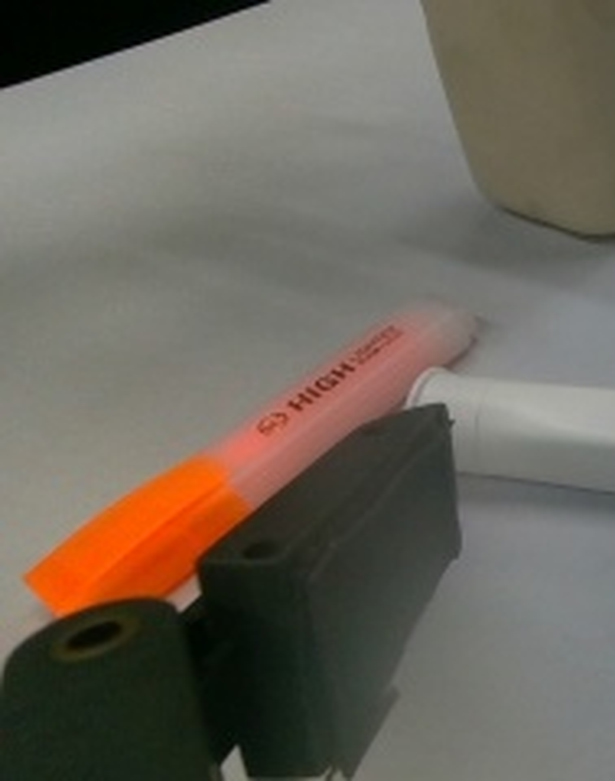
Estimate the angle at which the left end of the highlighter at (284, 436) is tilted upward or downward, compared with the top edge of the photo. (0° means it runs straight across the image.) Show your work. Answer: Ends: left (51, 608); right (461, 304)
Result: down by 37°
